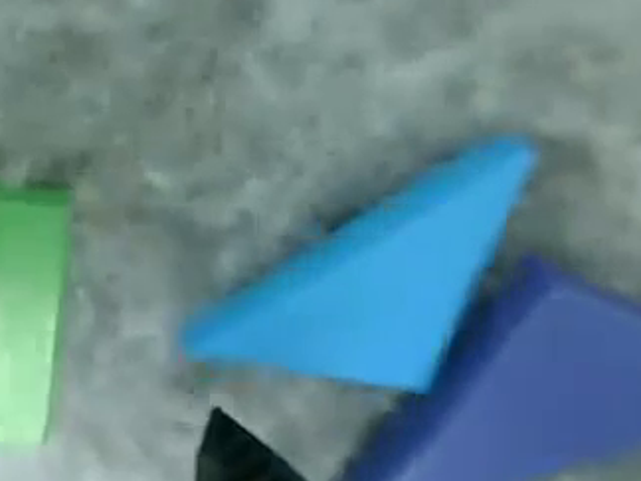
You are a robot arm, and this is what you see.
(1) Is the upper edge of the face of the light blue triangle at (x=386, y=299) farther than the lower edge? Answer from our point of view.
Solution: no
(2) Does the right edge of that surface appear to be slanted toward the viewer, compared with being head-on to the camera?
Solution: no
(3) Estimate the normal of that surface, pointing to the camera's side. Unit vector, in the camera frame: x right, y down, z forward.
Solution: x=0.31, y=0.42, z=-0.86
